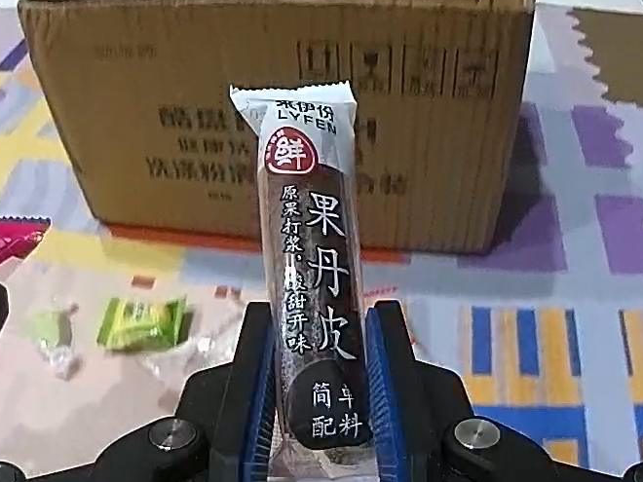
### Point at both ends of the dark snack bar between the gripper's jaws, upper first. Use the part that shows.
x=303, y=83 and x=327, y=449

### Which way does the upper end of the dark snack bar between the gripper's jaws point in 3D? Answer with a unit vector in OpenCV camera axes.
(-0.06, -0.88, 0.48)

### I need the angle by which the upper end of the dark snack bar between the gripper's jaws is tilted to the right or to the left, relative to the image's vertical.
left by 4 deg

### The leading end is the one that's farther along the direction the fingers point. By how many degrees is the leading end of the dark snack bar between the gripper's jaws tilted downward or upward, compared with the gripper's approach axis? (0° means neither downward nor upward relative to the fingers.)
up by 39 deg

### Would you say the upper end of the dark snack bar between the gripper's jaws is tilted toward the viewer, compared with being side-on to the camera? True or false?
false

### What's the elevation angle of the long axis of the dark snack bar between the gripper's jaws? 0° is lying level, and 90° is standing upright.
12 deg

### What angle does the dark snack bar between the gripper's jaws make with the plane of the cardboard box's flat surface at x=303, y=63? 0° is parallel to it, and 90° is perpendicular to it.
74 deg

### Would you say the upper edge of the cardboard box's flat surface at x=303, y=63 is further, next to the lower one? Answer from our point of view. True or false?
false

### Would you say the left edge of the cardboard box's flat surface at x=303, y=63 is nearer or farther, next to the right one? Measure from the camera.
farther

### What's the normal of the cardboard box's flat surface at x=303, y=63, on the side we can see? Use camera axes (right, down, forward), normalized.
(-0.15, 0.77, -0.62)

